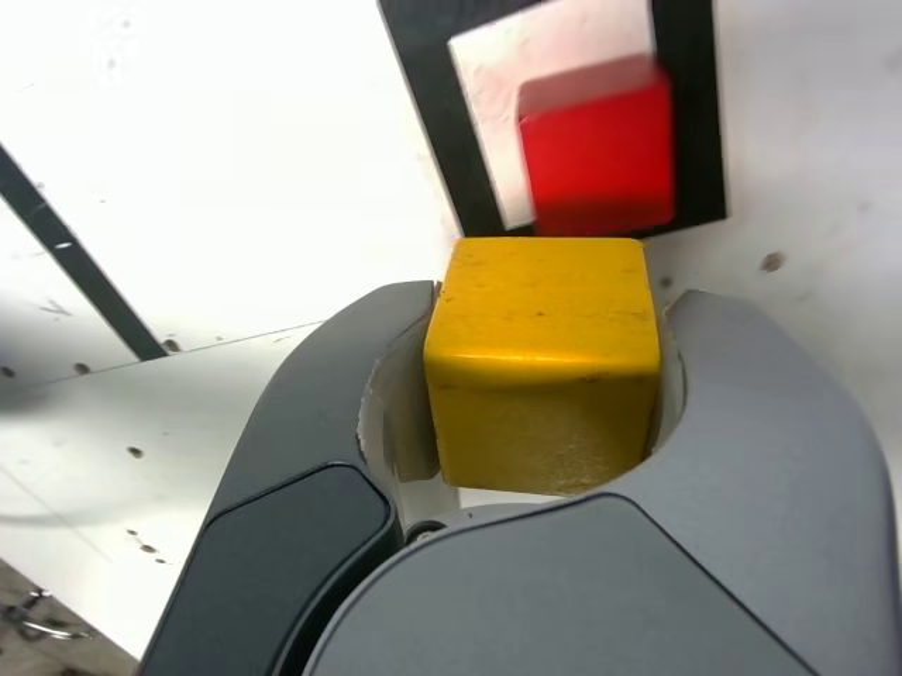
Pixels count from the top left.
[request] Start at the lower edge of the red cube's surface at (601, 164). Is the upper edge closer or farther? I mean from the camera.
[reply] Closer.
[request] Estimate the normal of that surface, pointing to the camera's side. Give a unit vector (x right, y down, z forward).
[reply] [-0.15, 0.61, -0.78]
